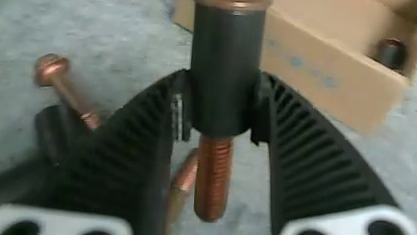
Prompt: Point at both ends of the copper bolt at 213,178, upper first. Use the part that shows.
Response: 216,137 and 209,221

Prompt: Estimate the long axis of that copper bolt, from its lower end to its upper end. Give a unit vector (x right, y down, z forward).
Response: [0.06, -0.84, -0.54]

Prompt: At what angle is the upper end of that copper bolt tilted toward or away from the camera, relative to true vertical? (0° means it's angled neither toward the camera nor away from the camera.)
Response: 18 degrees away.

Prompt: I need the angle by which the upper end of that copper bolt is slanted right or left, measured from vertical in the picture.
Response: 5 degrees right.

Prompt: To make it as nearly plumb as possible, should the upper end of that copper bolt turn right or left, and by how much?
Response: Turn it 11 degrees right.

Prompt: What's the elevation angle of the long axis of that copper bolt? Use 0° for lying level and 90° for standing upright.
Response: 69 degrees.

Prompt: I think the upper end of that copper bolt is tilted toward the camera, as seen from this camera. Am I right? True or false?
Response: True.

